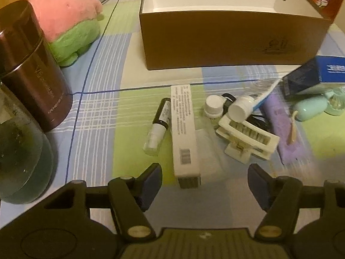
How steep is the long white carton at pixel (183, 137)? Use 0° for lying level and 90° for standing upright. 2°
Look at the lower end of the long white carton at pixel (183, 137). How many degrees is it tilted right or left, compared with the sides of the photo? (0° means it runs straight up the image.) 4° right
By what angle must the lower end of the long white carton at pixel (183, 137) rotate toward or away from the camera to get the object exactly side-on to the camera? turn it 34° away from the camera
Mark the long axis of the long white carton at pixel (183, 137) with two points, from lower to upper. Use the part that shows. (188, 189) and (180, 85)
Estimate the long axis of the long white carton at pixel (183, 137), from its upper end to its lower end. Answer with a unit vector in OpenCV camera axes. (0.03, 0.83, -0.55)
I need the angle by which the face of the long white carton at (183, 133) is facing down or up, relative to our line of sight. 33° up
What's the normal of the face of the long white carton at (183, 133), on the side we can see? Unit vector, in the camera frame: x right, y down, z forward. (-0.07, -0.55, -0.83)
